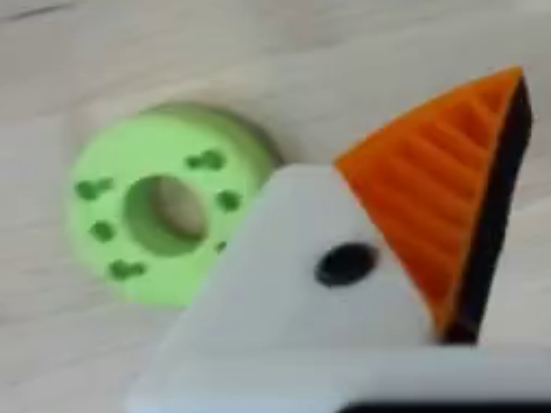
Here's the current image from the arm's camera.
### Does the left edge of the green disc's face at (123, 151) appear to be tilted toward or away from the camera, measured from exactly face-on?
away from the camera

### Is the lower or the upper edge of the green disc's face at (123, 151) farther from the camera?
the lower edge

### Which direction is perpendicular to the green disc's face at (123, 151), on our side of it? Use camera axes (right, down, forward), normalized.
(-0.45, 0.34, -0.82)

